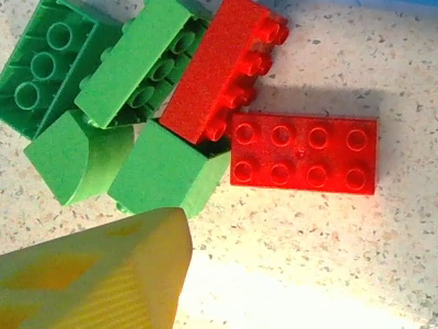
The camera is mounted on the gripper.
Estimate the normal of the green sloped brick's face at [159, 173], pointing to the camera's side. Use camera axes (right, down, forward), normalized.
x=-0.41, y=0.17, z=-0.90

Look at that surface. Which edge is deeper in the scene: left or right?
left

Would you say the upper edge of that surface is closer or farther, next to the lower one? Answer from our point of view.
closer

